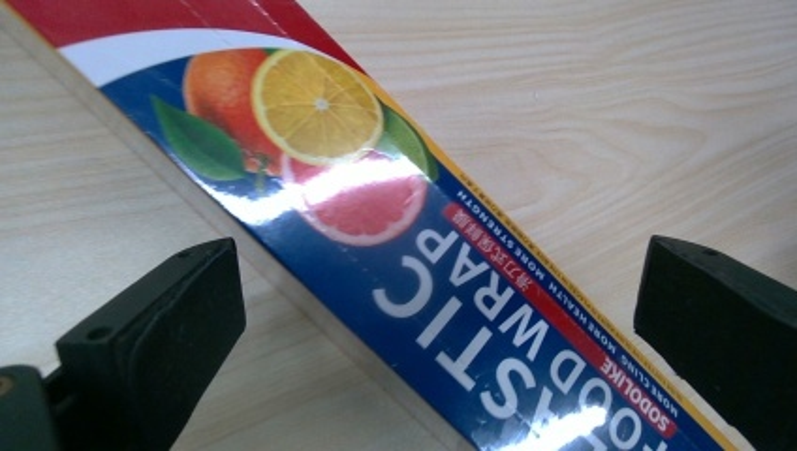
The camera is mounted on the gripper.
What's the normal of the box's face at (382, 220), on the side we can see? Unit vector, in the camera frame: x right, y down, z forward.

[0.28, -0.20, -0.94]

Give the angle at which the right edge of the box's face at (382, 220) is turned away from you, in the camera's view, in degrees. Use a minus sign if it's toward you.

14

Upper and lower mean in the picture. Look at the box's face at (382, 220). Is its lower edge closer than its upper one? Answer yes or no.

Yes.

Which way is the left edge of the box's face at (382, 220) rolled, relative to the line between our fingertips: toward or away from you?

Toward me.

